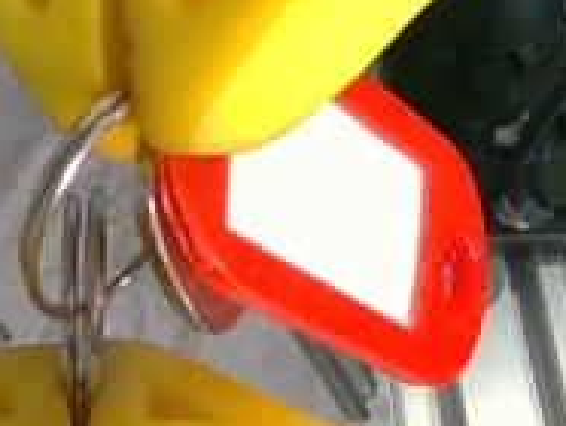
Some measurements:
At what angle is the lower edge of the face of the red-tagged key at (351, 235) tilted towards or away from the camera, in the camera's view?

Towards by 4 degrees

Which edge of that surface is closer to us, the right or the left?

Left

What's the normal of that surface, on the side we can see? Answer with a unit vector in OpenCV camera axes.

x=0.83, y=-0.04, z=-0.55

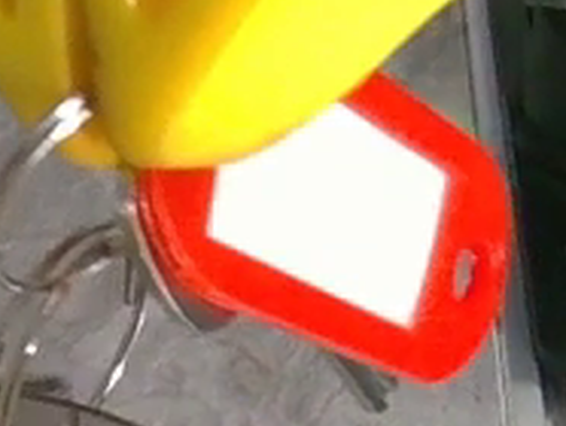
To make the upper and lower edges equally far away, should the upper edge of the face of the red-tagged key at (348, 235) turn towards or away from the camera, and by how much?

Turn it away from the camera by 3 degrees

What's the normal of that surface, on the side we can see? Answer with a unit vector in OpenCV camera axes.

x=0.76, y=0.02, z=-0.65

